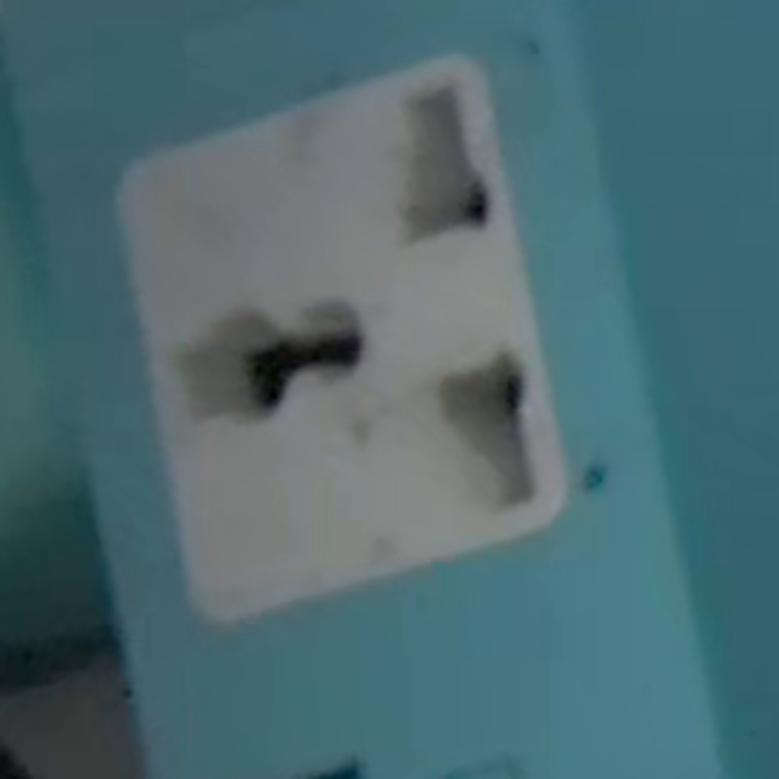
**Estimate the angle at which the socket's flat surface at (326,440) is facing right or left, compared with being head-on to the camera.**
left by 54 degrees

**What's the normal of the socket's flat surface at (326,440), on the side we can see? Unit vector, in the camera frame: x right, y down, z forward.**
[-0.80, 0.05, -0.60]

